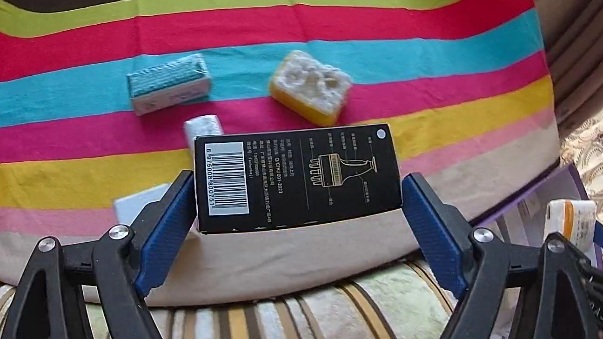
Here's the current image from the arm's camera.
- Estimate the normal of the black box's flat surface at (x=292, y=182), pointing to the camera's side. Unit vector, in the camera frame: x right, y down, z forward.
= [0.16, -0.14, -0.98]
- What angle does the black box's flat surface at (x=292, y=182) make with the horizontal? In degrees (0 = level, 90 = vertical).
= 12°
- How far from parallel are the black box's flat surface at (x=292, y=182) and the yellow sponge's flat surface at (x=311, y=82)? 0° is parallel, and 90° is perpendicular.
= 5°
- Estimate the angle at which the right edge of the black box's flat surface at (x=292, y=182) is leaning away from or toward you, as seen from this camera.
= 8° away
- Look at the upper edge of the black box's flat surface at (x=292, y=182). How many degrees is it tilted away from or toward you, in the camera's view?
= 5° away
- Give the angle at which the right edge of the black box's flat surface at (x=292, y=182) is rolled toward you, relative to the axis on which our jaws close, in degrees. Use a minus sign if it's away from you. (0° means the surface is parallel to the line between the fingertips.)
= -8
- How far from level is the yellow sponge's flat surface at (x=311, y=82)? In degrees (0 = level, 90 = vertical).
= 7°
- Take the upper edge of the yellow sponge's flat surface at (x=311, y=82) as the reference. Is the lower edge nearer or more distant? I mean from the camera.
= Nearer
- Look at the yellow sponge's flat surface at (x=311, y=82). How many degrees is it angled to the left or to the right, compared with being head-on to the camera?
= 14° right
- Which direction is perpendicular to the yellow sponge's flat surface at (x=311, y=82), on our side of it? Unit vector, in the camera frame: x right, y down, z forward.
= [0.18, -0.23, -0.96]
